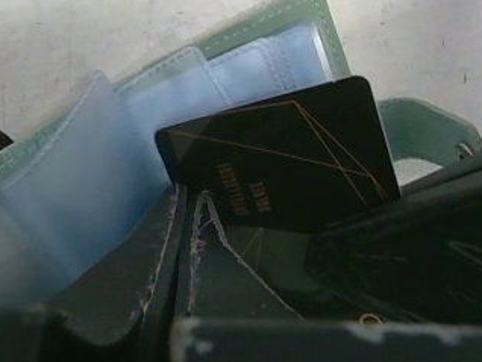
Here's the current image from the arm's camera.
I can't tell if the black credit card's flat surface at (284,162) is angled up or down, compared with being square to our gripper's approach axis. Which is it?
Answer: Up
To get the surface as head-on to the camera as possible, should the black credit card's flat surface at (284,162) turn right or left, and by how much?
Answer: Turn it 13° right
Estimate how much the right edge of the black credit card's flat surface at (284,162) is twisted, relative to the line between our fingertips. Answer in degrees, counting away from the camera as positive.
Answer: -18
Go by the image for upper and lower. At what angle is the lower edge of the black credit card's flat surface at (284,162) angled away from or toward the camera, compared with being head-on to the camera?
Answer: 23° away from the camera
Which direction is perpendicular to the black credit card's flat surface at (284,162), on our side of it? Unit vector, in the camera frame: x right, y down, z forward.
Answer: (-0.28, 0.41, -0.87)
